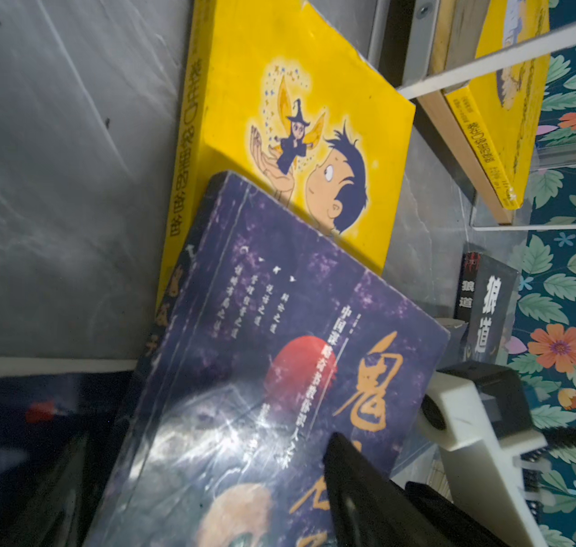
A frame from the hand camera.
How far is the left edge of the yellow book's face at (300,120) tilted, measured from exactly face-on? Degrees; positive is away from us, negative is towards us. -50
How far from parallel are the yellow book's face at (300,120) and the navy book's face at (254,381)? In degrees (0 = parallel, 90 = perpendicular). 7 deg
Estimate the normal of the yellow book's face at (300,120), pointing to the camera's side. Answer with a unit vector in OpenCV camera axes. x=0.73, y=0.13, z=-0.67
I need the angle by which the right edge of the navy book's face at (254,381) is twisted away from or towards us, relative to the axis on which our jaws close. 25 deg away
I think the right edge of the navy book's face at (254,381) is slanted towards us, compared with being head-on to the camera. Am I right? No
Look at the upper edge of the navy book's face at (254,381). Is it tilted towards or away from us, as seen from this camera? Towards
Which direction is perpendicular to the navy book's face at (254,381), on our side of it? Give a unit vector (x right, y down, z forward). x=0.64, y=0.10, z=-0.76
